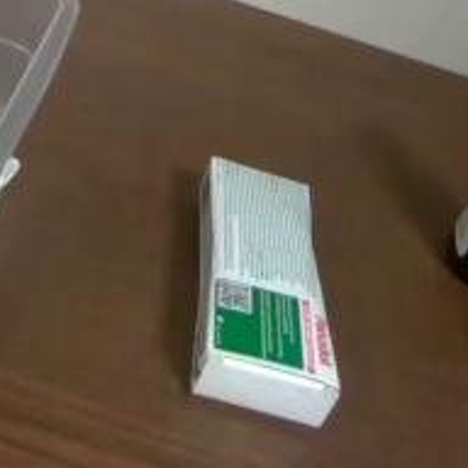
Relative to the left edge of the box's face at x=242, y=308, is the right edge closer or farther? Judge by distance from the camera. Farther.
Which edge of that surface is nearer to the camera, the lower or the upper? Lower.
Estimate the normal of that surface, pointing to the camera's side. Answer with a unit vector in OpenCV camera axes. (0.30, -0.70, -0.65)
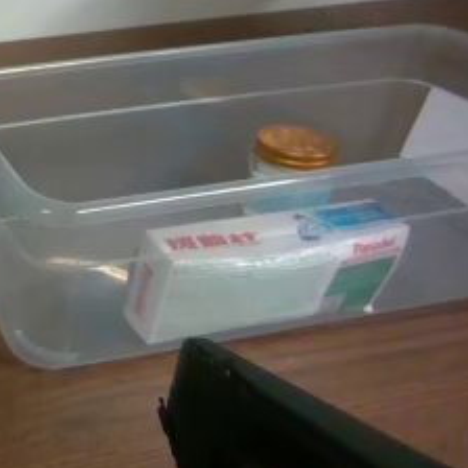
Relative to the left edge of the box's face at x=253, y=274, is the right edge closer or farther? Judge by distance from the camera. Farther.
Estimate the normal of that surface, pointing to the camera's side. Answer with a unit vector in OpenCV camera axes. (0.54, 0.61, -0.57)
